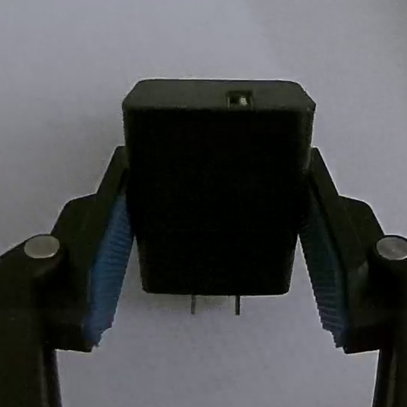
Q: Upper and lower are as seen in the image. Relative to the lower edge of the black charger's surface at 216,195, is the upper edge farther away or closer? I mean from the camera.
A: Closer
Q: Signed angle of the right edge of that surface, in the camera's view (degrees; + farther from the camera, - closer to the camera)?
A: -2
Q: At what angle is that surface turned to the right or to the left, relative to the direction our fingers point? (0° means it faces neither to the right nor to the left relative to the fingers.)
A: To the left by 3°
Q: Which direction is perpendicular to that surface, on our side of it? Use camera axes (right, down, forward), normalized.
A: (-0.06, 0.49, -0.87)
